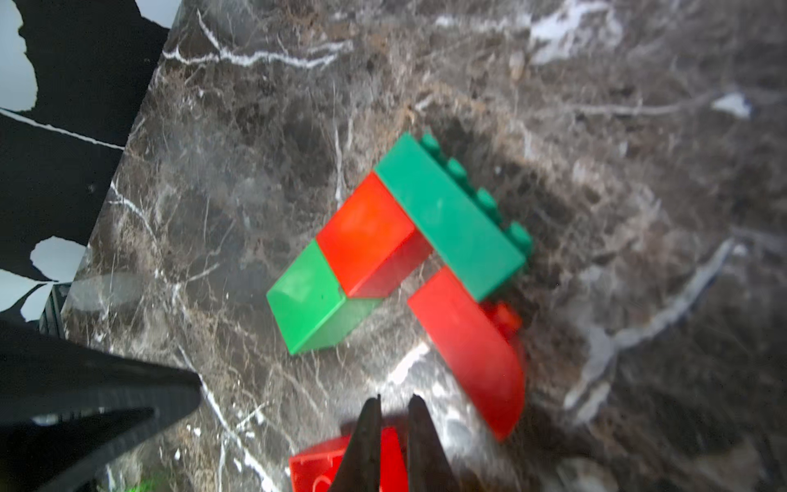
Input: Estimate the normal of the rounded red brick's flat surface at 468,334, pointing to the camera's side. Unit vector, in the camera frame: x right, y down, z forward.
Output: x=-0.48, y=-0.13, z=-0.87
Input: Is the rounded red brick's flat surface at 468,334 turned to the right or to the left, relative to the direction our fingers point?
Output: Left.
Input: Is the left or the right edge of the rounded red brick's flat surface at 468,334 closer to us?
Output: Right.
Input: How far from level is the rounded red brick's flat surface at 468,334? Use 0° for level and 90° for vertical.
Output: 1°.
